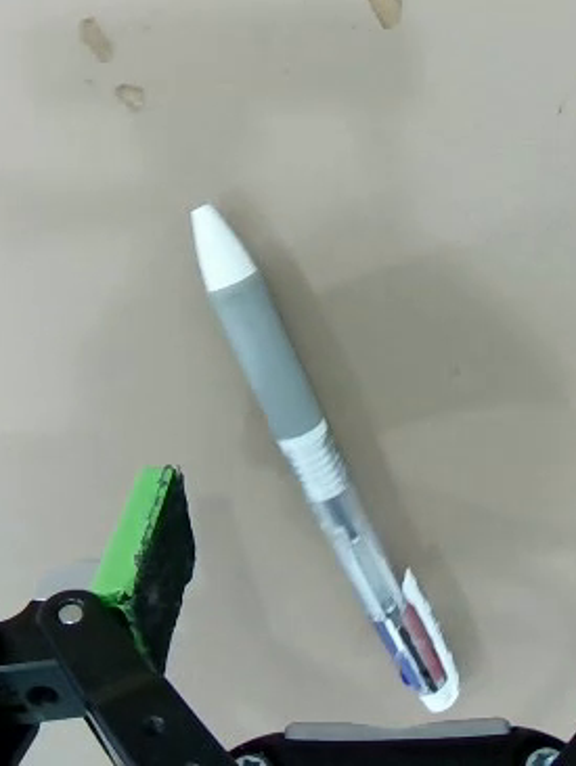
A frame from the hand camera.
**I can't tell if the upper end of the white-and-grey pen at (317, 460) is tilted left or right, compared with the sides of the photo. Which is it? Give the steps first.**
Ends: upper (195, 209); lower (449, 707)
Result: Left.

